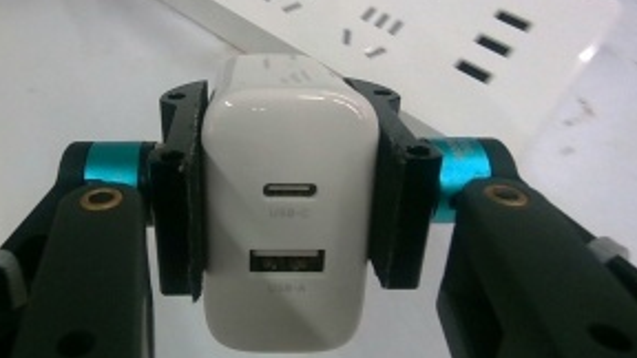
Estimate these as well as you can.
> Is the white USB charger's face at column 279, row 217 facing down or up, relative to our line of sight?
Down
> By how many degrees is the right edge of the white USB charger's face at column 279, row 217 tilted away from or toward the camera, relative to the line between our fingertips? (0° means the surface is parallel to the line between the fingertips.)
Toward by 3 deg
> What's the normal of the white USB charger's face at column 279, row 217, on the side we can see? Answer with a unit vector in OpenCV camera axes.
(0.11, 0.32, -0.94)
